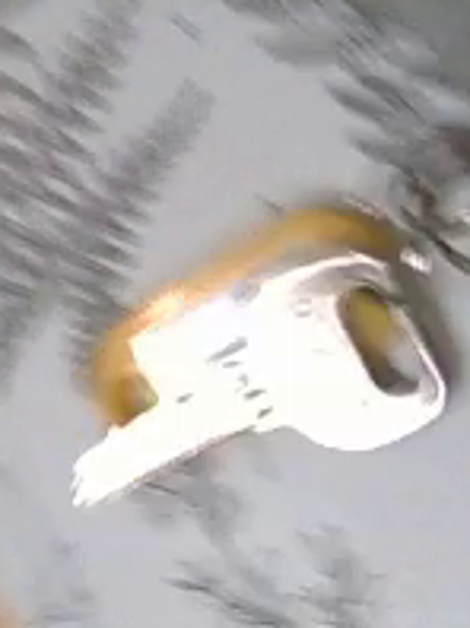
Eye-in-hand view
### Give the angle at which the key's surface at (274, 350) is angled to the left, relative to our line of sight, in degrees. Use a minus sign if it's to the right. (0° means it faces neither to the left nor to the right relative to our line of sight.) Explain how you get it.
Normal (right, down, forward): (-0.53, 0.04, -0.85)
Result: 30

